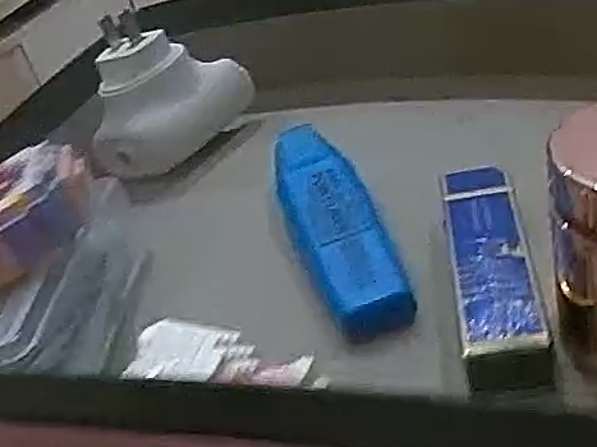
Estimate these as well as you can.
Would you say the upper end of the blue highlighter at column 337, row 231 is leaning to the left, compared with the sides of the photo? yes
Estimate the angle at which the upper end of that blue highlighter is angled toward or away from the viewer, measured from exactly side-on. 55° away from the viewer
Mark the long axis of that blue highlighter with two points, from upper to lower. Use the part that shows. column 288, row 128 and column 385, row 335
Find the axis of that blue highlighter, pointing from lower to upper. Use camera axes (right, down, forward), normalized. x=-0.22, y=-0.53, z=0.82
